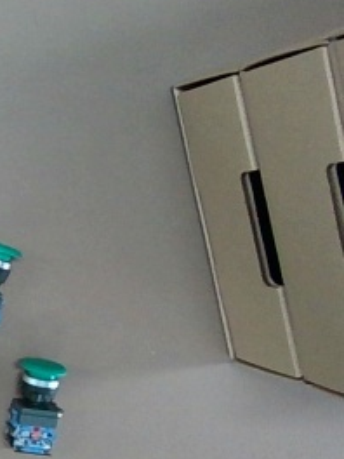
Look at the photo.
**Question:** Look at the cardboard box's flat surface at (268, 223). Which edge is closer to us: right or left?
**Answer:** right

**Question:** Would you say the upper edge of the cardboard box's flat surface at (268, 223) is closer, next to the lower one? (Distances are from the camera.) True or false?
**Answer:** true

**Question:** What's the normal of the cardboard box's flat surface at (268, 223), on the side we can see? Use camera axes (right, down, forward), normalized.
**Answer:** [-0.86, 0.23, -0.45]

